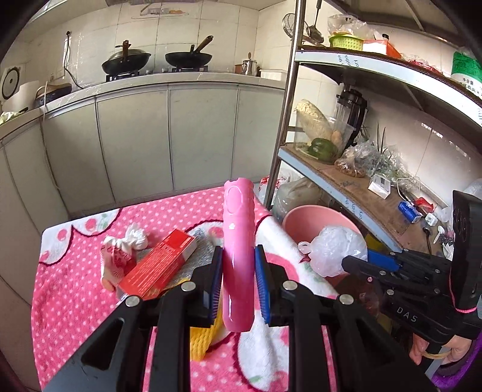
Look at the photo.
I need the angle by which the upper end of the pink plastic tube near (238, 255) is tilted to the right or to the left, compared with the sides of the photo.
0°.
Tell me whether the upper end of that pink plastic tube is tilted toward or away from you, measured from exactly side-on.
Away.
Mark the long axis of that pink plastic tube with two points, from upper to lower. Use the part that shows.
(238, 178) and (238, 331)
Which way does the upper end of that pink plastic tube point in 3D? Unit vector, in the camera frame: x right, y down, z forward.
x=0.00, y=-0.89, z=0.46
